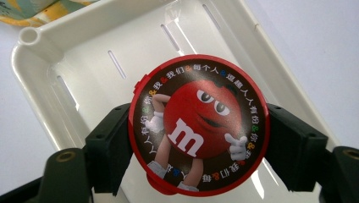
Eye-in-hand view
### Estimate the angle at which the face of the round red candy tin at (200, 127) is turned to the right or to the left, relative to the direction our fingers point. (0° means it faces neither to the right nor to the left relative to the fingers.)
0°

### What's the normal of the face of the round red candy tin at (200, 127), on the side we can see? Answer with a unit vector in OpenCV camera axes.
[0.00, -0.12, -0.99]

